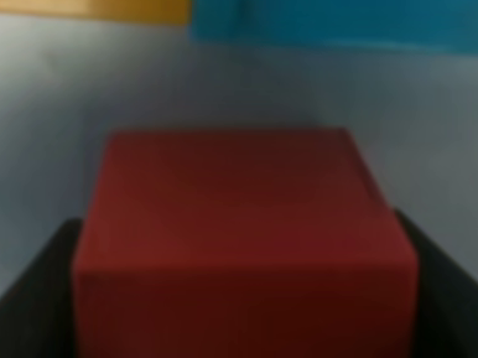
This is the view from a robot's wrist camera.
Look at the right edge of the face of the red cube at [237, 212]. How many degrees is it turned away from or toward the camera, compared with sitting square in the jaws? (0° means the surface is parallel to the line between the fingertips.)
2 degrees toward the camera
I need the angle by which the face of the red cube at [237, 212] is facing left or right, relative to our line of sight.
2 degrees right
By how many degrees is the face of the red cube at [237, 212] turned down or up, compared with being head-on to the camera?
55 degrees up
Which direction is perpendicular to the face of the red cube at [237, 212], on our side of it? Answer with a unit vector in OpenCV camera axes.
x=0.02, y=-0.84, z=-0.54
